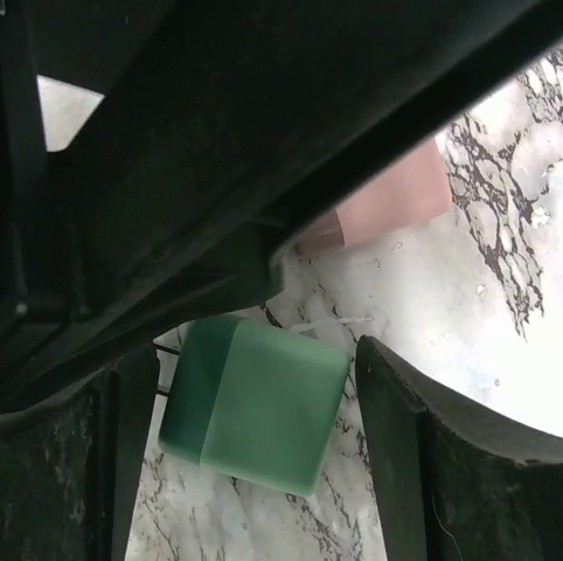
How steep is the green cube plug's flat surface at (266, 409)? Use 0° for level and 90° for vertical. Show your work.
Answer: Normal (right, down, forward): [0.09, -0.02, -1.00]
Up: [-0.03, -0.01, -1.00]
Result: 7°.
